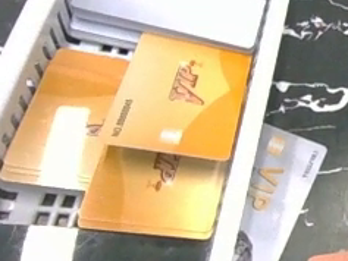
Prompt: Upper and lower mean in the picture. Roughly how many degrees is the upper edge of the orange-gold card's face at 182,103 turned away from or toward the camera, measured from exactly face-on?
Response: 43° away from the camera

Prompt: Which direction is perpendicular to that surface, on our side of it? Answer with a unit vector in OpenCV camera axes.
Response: (0.10, -0.65, -0.75)

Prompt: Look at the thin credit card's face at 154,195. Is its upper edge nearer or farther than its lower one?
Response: Farther

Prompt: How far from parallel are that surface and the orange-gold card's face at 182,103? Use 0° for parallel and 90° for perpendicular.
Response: 21°

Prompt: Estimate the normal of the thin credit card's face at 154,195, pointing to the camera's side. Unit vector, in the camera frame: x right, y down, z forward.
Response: (0.04, -0.35, -0.94)

